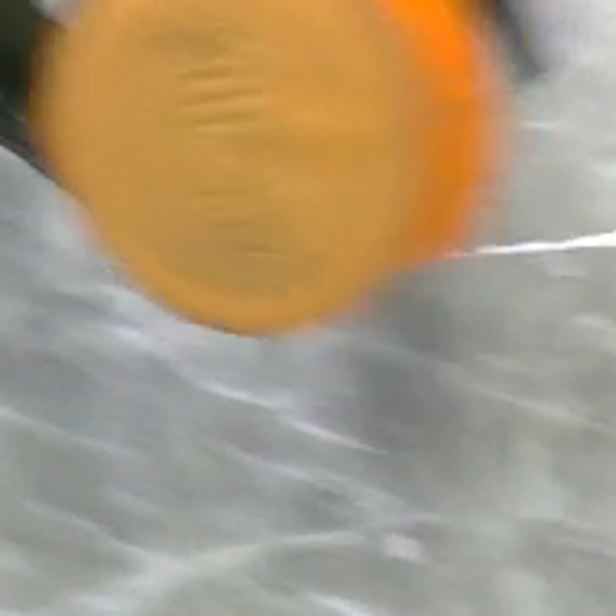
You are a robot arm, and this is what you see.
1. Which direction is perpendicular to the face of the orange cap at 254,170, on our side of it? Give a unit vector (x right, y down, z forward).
x=-0.04, y=0.19, z=-0.98
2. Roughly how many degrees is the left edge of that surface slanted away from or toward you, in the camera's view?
away by 4°
